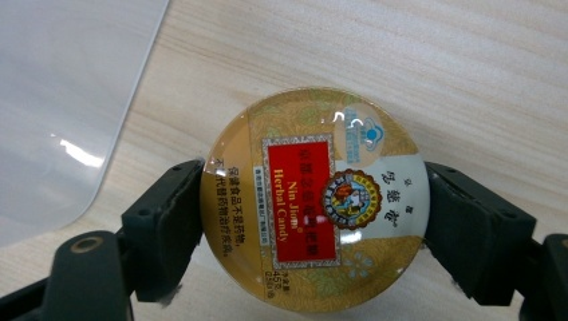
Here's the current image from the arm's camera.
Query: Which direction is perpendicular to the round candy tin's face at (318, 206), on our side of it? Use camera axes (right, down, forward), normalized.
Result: x=-0.06, y=0.04, z=-1.00
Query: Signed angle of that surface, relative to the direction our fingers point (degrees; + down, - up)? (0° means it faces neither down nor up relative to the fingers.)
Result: -15
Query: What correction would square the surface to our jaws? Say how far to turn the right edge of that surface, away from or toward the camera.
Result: turn it away from the camera by 4 degrees
